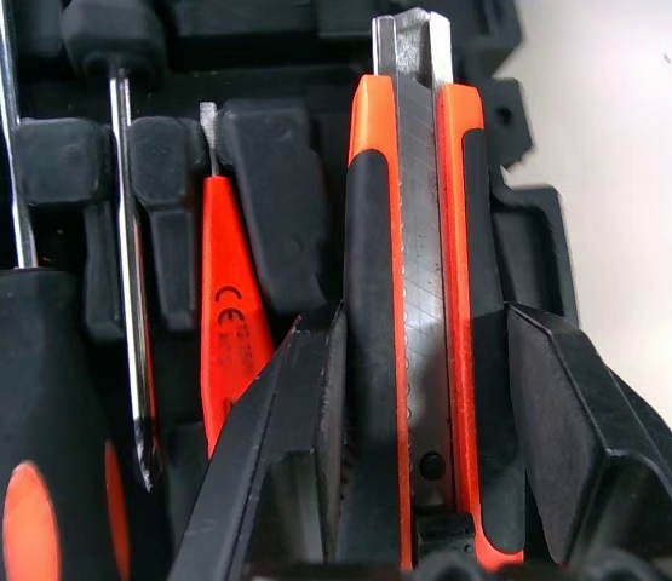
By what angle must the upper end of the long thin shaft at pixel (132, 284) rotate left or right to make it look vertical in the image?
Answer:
Turn it right by 5°.
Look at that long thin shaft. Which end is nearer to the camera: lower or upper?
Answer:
The lower end.
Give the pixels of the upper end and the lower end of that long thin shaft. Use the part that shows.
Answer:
(116, 70) and (150, 489)
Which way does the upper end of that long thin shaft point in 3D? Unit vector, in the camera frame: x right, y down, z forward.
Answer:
x=-0.13, y=-0.98, z=0.13
